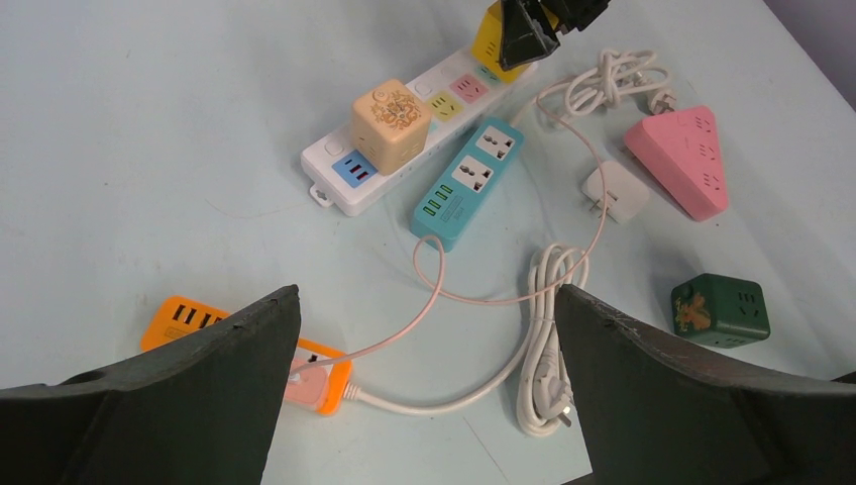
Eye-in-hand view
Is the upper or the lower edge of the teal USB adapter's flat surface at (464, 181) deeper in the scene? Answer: upper
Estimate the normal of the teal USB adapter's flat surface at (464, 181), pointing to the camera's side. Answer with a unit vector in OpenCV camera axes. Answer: x=0.14, y=-0.41, z=-0.90
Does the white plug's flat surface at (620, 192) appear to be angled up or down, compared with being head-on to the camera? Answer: up
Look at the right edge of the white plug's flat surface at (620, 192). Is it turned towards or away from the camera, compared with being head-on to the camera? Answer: away
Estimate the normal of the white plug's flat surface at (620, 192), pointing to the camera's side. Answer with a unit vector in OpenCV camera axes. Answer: x=0.08, y=-0.36, z=-0.93
